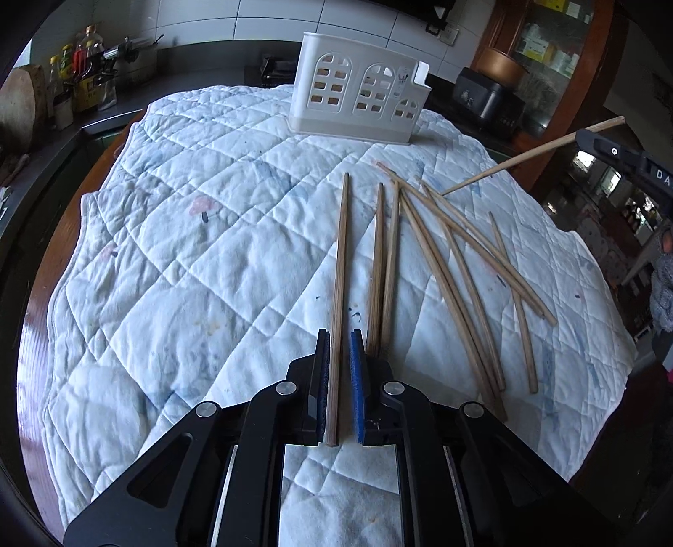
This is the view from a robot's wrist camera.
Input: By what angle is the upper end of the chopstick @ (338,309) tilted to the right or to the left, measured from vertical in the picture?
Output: 3° right
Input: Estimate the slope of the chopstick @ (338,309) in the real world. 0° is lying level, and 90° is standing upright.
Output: 3°
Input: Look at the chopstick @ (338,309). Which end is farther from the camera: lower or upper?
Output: upper
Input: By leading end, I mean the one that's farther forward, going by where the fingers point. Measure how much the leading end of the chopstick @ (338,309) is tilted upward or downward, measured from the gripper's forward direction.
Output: 33° up
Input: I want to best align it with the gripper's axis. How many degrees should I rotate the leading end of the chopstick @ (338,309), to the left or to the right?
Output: turn it 3° left
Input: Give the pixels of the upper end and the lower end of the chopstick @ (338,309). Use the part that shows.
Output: (345,172) and (330,446)
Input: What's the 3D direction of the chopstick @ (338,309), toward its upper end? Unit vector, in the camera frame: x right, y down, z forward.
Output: (0.05, -0.75, 0.66)
